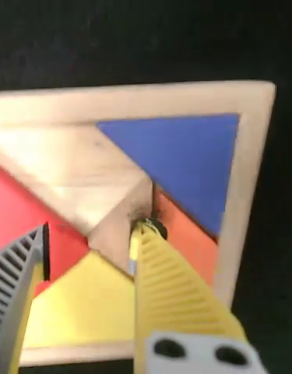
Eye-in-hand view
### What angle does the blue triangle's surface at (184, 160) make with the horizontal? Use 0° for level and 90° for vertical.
2 degrees

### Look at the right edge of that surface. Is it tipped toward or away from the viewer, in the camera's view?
Away

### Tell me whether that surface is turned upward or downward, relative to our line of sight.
Down

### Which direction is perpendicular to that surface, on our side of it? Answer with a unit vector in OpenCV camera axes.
(0.18, 0.43, -0.88)

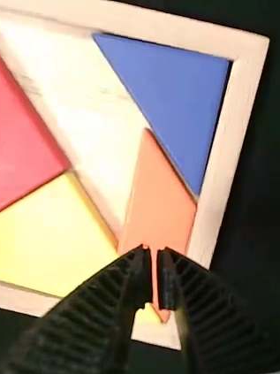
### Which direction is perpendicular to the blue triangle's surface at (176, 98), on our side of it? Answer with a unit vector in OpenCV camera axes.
(-0.14, 0.13, -0.98)

